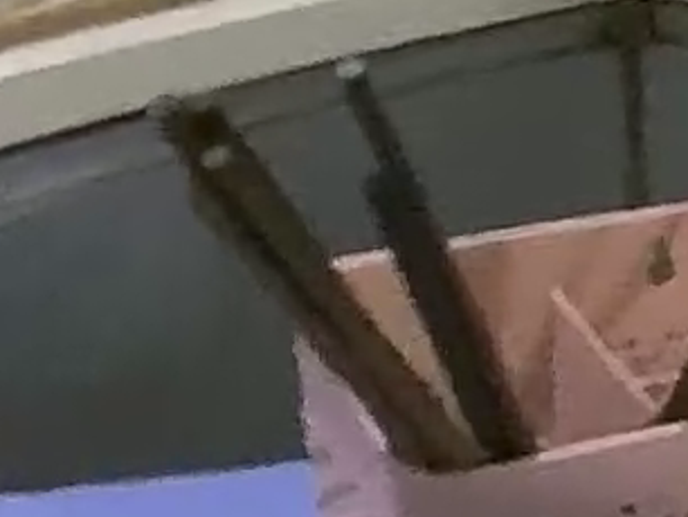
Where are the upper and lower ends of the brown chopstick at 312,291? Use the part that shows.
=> 168,104 and 452,481
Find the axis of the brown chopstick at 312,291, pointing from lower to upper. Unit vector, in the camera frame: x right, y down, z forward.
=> (-0.40, -0.58, -0.71)
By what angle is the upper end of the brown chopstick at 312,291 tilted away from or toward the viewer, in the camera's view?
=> Toward by 48°.
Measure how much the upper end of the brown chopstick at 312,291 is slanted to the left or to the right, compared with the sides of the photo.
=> Left by 37°.
